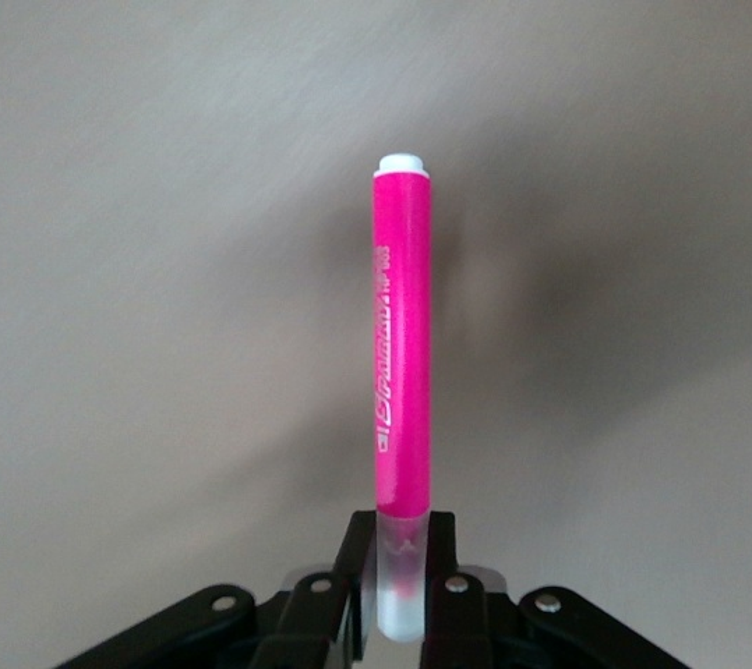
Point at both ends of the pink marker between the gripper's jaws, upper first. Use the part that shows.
404,154 and 401,640
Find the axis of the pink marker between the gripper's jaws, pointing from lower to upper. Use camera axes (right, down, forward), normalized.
x=0.00, y=-0.99, z=-0.11
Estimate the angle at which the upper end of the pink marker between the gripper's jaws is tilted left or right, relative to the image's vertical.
0°
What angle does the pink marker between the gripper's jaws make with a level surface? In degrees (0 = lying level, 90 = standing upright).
12°
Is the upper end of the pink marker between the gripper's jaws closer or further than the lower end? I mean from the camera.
closer
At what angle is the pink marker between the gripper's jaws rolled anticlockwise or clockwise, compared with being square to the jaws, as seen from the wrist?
clockwise by 2°
